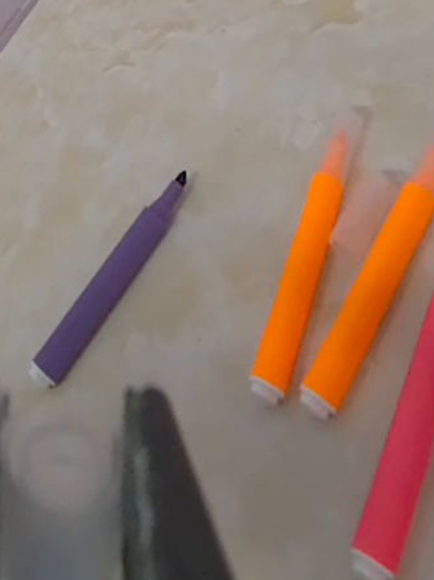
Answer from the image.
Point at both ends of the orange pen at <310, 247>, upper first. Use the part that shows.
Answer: <355, 103> and <262, 400>
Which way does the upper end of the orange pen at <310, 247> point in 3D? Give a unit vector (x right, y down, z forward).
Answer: x=0.37, y=-0.86, z=0.36
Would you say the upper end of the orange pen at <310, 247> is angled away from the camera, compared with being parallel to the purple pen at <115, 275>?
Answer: Yep
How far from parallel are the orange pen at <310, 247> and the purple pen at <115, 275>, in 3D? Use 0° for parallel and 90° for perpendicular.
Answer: 20 degrees
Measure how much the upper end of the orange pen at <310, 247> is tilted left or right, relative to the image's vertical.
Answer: Right by 17 degrees
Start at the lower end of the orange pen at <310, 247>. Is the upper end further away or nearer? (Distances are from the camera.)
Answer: Further away
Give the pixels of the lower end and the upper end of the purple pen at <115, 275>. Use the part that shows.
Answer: <38, 383> and <187, 173>
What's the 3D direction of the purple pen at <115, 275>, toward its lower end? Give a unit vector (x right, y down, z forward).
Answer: x=-0.60, y=0.79, z=-0.12
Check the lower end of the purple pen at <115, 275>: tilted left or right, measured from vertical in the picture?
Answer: Left
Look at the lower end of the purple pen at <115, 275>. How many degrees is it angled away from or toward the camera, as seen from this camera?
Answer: Toward by 3 degrees
